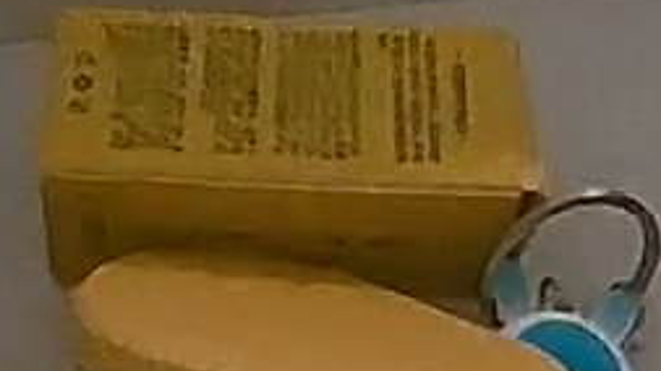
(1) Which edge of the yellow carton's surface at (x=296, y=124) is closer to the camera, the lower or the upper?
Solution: lower
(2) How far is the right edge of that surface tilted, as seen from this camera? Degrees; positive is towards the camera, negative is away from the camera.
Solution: -4
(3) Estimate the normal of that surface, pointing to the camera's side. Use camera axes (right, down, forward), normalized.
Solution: (0.07, -0.55, -0.83)
